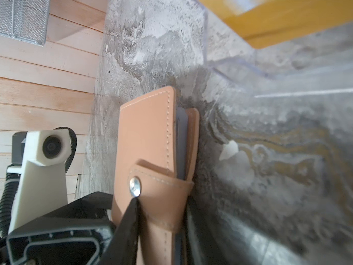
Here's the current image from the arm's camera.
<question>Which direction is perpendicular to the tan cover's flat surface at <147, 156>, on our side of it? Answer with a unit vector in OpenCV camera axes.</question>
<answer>[-0.66, -0.16, -0.73]</answer>
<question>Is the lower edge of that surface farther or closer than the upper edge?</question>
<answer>Closer</answer>
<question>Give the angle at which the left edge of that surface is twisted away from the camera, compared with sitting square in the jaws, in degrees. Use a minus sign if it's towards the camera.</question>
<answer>47</answer>
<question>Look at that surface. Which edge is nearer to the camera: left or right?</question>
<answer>Right</answer>
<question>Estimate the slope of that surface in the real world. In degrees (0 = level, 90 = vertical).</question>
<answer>14°</answer>
